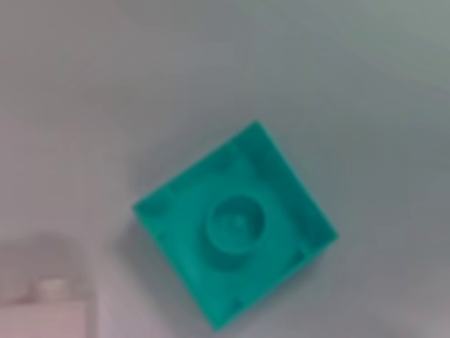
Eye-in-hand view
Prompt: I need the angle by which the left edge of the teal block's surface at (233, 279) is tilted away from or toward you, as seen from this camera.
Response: 1° toward

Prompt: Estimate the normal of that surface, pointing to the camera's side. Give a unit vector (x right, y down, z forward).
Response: [0.00, -0.09, -1.00]

